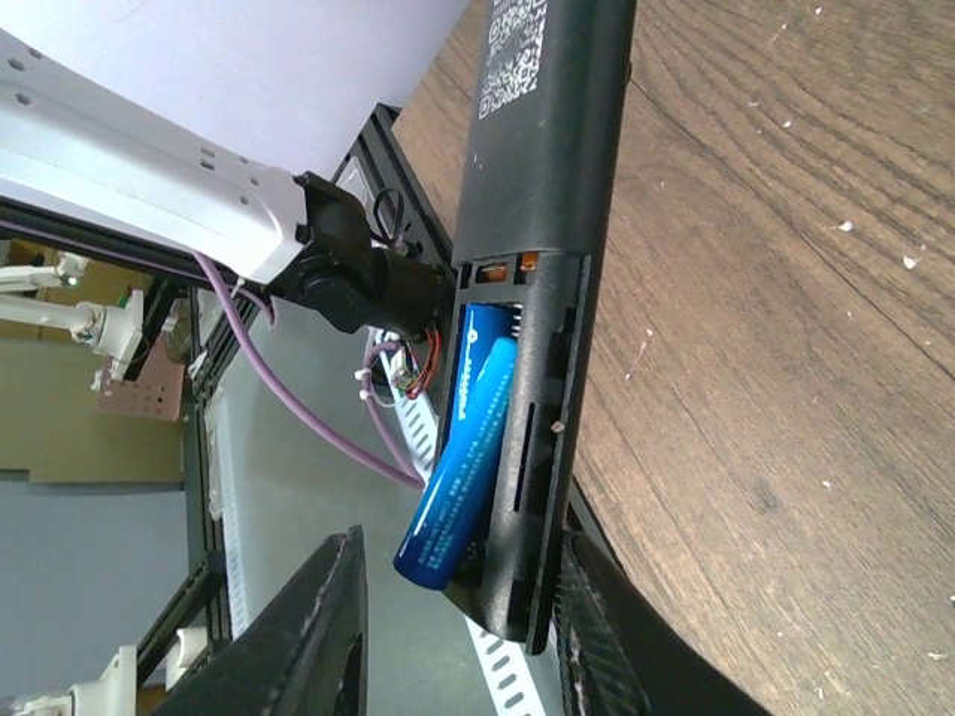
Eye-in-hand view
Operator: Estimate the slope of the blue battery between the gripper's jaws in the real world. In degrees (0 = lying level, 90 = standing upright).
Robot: 3°
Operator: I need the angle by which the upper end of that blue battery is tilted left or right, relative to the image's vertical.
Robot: right by 18°
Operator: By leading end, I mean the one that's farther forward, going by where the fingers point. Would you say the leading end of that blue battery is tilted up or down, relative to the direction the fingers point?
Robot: up
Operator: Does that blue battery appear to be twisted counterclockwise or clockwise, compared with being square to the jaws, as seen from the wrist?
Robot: clockwise
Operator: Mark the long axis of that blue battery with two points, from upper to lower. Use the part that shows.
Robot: (508, 337) and (427, 588)
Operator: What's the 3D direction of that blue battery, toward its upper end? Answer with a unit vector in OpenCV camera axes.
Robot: (0.31, -0.95, 0.02)
